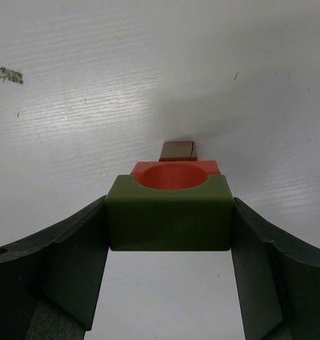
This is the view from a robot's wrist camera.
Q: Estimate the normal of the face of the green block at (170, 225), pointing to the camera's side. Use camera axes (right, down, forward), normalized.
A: x=-0.09, y=0.36, z=-0.93
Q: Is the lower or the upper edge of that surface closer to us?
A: upper
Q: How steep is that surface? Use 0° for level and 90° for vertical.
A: 3 degrees
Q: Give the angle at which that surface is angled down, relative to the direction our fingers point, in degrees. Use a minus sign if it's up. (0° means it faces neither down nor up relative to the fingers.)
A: -29
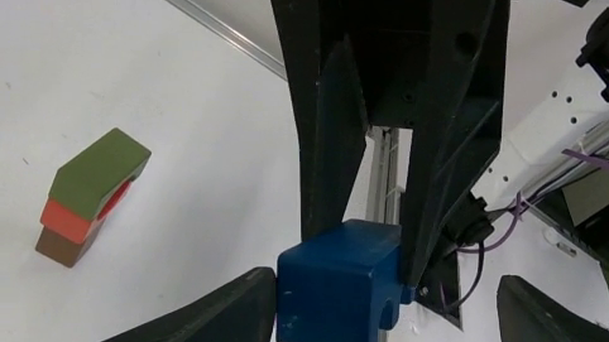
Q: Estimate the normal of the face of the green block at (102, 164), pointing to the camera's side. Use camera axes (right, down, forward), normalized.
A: x=0.54, y=-0.58, z=-0.61
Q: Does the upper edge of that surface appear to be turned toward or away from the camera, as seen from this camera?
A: away
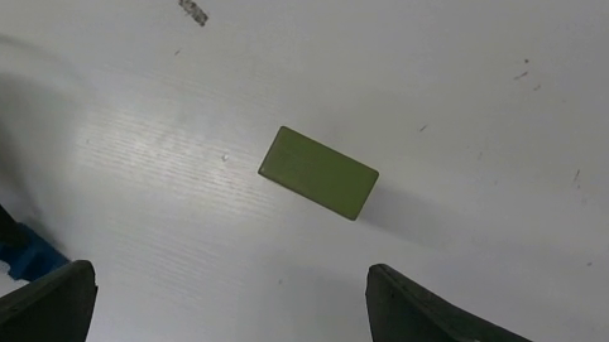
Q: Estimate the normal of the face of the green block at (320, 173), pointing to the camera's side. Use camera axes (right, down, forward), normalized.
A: x=-0.03, y=-0.07, z=-1.00
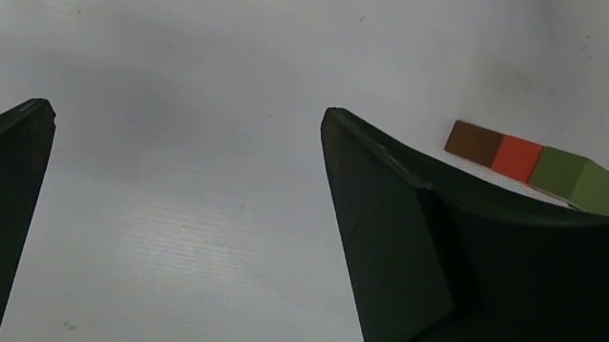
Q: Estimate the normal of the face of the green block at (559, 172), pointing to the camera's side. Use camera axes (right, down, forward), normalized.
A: x=-0.76, y=-0.23, z=-0.61
